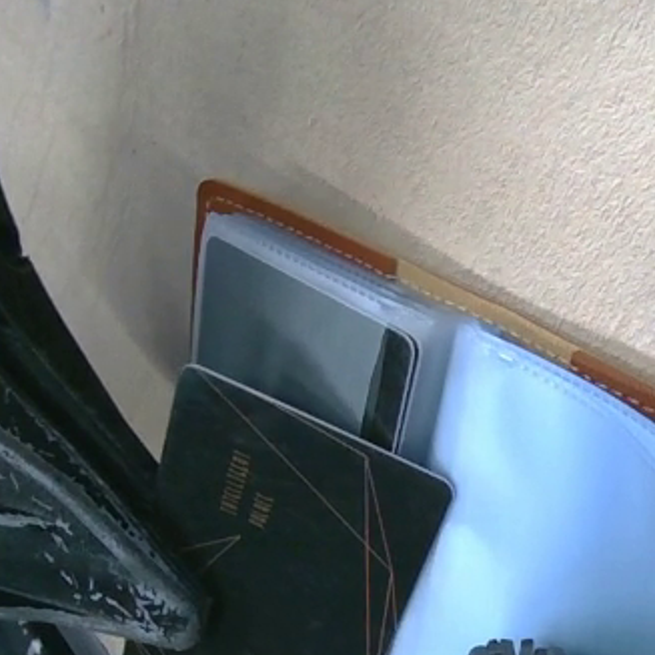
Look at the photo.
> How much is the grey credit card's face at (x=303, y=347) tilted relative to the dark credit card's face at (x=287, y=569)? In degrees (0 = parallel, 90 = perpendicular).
21°
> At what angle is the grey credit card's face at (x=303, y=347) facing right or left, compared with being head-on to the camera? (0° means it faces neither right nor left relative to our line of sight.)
left by 46°
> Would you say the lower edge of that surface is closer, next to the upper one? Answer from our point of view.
no
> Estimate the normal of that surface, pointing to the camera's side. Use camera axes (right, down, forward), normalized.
x=-0.70, y=0.10, z=-0.71
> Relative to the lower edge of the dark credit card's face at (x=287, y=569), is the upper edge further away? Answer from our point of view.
no
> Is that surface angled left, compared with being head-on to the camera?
yes
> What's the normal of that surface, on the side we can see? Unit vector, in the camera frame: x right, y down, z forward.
x=-0.42, y=0.25, z=-0.87
